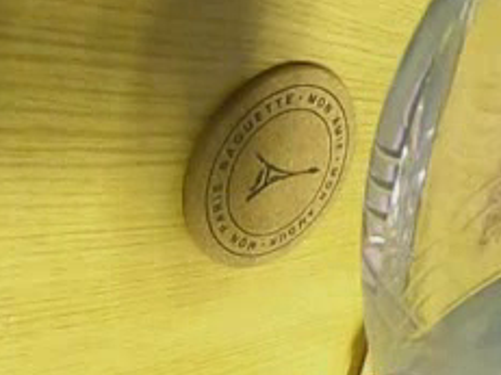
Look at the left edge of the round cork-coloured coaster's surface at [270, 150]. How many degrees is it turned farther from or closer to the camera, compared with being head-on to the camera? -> 44° closer
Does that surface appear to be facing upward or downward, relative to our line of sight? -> down
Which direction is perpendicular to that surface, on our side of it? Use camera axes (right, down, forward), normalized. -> (0.66, 0.24, -0.71)
